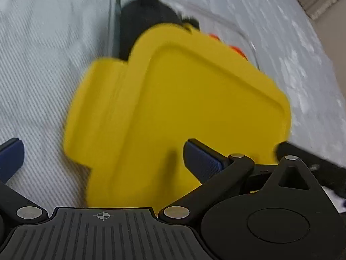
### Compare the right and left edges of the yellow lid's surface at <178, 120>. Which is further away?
The right edge.

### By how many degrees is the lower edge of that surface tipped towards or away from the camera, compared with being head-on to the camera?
6 deg away from the camera.

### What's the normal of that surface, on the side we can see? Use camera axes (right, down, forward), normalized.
[0.50, 0.12, -0.86]

